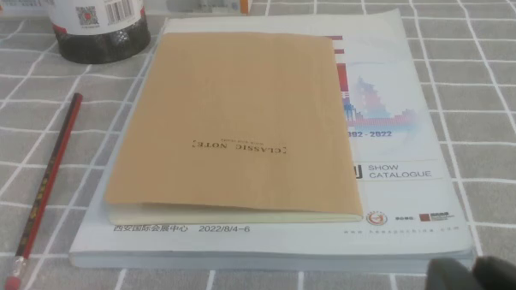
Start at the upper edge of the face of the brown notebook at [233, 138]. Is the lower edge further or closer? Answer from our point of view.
closer
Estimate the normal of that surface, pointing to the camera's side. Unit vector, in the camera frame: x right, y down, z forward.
[0.04, -0.80, -0.60]
